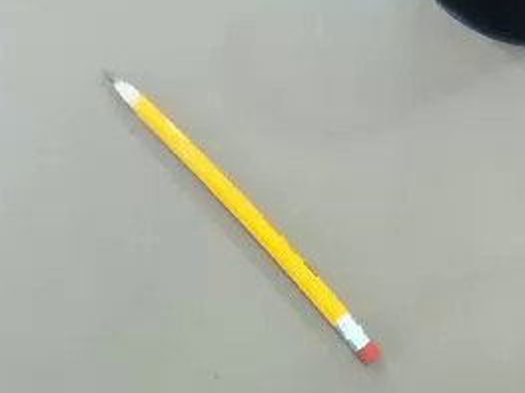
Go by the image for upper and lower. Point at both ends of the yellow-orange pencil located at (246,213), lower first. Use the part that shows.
(375,361) and (107,73)
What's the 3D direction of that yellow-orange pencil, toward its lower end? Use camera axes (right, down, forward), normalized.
[0.64, 0.69, -0.35]
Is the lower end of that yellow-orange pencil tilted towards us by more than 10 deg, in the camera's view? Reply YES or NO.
YES
